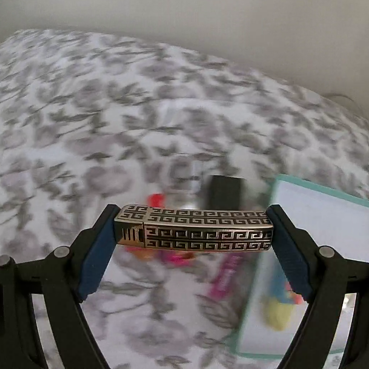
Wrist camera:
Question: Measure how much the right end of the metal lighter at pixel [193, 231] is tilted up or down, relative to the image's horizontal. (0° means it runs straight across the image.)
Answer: Down by 3 deg.

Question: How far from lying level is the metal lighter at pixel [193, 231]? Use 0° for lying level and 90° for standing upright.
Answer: 5 deg.

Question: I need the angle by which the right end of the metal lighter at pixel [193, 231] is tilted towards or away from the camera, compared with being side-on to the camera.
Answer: 0 deg.

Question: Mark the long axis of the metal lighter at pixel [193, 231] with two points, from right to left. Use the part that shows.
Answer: [273, 231] and [113, 224]

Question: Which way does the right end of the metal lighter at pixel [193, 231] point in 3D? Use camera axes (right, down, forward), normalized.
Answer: [1.00, 0.05, -0.05]

